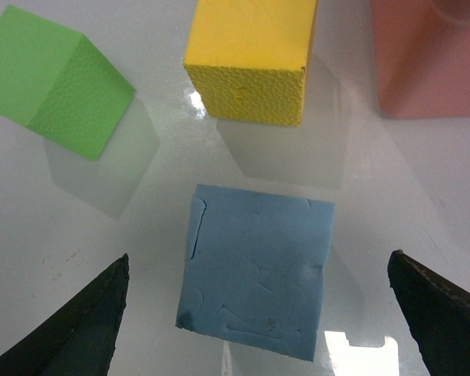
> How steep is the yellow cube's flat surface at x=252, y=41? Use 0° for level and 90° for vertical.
0°
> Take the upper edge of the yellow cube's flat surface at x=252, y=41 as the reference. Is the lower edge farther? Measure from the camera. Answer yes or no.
no
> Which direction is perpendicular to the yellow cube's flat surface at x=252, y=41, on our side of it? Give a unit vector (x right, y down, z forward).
x=-0.15, y=-0.21, z=-0.97
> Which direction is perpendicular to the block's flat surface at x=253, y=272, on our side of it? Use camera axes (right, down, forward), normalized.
x=-0.15, y=-0.26, z=-0.96
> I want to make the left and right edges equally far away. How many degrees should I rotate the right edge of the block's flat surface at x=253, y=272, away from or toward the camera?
turn it 5° away from the camera
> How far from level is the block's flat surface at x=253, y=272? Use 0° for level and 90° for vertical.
3°
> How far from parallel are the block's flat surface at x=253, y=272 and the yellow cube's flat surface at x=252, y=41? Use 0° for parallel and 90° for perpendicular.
3°
